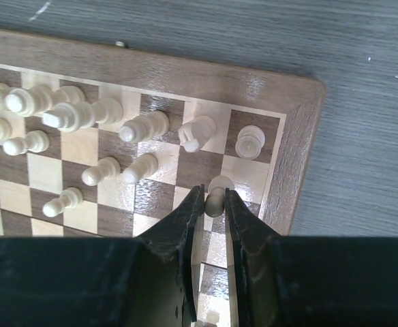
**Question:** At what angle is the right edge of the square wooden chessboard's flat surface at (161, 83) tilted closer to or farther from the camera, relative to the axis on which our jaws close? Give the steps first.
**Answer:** Normal (right, down, forward): x=-0.25, y=0.28, z=-0.93
Line between the fingertips: x=1.00, y=0.01, z=-0.07
Result: Closer to the camera by 10 degrees

